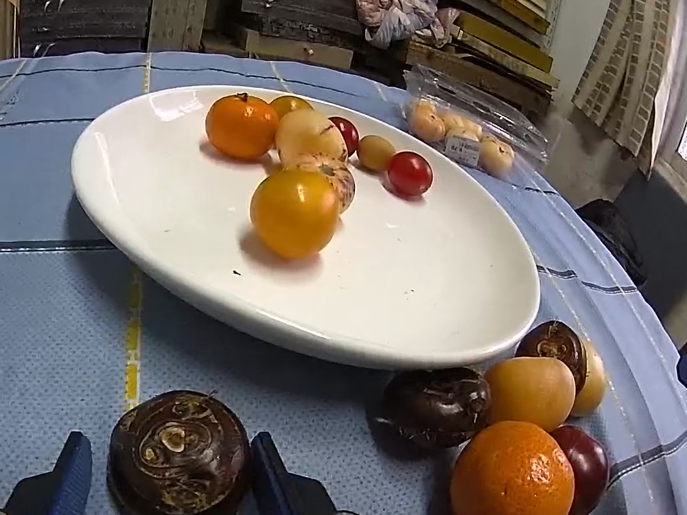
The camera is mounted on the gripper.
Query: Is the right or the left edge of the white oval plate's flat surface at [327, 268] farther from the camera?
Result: the right edge
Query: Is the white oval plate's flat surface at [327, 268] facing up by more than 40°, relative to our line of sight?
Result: yes
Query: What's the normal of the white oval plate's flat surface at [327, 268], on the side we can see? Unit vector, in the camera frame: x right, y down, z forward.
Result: x=0.34, y=-0.77, z=-0.54
